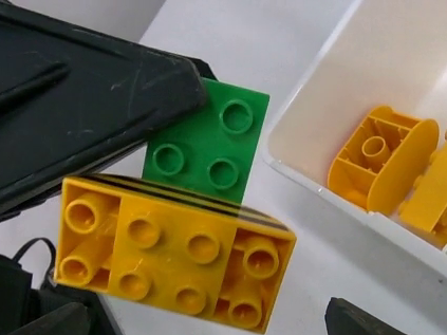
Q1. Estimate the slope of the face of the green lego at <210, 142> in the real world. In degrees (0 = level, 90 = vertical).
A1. 50°

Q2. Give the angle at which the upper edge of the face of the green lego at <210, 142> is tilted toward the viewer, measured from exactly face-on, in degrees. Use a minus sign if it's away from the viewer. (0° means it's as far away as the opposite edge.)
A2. 4

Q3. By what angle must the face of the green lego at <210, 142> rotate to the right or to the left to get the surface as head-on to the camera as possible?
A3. turn it 3° to the right

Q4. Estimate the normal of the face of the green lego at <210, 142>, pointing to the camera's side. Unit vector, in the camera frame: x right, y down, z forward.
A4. x=-0.02, y=0.12, z=-0.99

